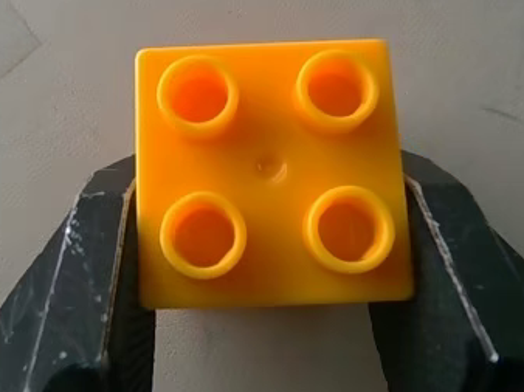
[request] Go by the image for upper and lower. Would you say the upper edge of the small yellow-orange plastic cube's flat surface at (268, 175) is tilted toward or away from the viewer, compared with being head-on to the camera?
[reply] away
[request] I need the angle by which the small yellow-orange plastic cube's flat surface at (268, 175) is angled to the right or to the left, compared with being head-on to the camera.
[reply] right by 4 degrees
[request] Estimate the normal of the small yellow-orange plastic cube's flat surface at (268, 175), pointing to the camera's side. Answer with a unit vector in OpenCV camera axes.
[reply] (0.05, -0.19, -0.98)
